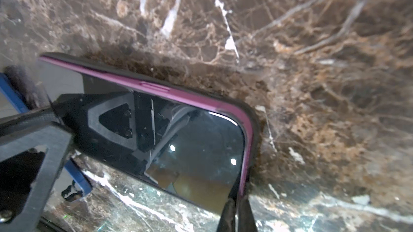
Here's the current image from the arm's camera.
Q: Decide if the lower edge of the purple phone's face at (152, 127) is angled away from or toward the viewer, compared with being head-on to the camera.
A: Away.
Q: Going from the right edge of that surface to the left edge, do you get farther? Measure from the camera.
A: Yes.
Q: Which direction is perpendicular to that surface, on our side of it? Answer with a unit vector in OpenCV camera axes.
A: [-0.46, 0.41, -0.79]
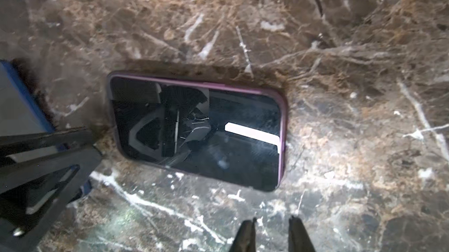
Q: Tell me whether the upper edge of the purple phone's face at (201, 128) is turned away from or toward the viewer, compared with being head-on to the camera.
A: Toward.
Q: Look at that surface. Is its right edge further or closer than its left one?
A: Closer.
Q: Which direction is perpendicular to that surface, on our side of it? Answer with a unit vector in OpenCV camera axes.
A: [-0.42, 0.37, -0.83]
